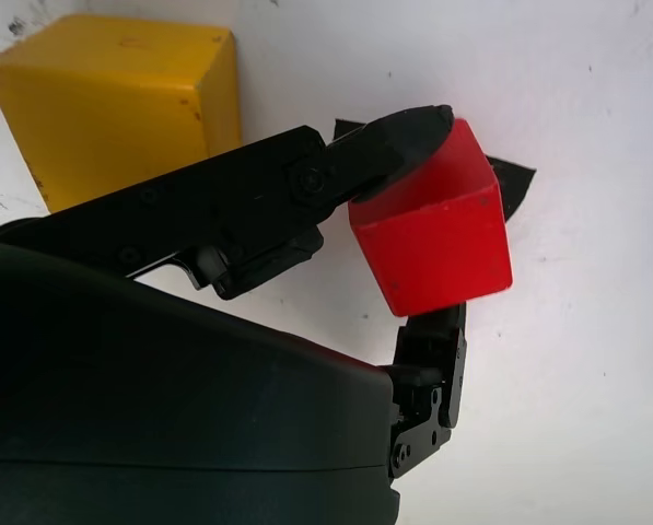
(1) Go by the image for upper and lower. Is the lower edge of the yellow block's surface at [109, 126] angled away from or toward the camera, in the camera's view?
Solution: away
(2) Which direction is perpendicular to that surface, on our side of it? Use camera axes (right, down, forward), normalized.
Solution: [0.00, 0.64, -0.77]
